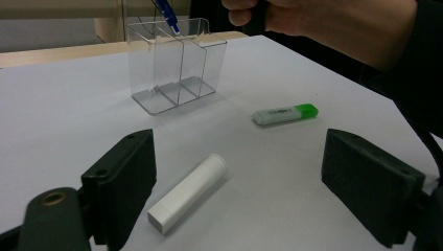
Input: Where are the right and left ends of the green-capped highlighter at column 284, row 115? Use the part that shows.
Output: column 318, row 109 and column 252, row 120
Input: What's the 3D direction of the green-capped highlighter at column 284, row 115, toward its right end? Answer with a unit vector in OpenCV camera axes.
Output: [0.89, -0.15, 0.43]
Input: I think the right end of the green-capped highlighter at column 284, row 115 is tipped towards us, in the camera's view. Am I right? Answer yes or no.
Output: No
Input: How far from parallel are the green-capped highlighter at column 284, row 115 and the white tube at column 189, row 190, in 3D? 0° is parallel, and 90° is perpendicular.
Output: 27°
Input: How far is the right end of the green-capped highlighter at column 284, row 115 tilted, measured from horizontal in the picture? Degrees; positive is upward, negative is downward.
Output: 9
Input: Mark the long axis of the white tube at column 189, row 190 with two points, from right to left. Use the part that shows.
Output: column 223, row 159 and column 152, row 224
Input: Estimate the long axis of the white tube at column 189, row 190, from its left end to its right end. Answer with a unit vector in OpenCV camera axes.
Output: [0.61, -0.45, 0.65]
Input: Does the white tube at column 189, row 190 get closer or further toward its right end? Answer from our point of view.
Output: Further
